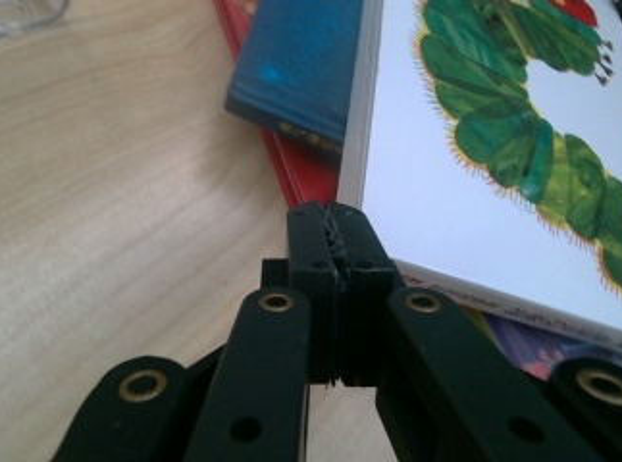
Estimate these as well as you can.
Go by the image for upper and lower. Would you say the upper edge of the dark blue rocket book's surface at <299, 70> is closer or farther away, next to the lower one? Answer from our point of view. Farther away.
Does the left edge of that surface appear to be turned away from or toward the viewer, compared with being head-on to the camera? Toward the viewer.
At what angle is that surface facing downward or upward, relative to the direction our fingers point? 38° upward.
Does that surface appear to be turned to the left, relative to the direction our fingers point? No.
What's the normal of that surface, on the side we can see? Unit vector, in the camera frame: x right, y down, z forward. (0.38, -0.34, -0.86)
